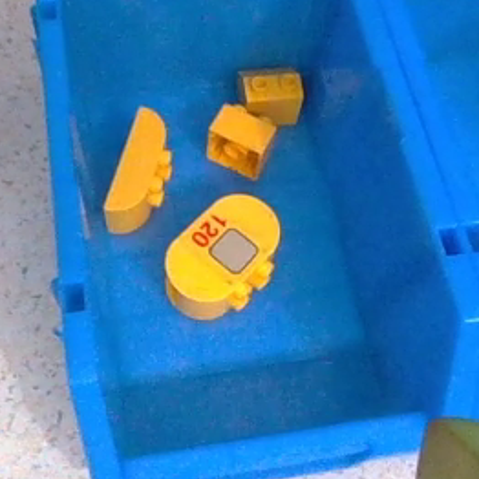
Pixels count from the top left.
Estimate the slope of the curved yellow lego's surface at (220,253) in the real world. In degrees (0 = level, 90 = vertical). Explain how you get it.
Normal (right, down, forward): [0.06, -0.37, -0.93]
Up: [0.07, -0.38, -0.92]
Result: 1 degree
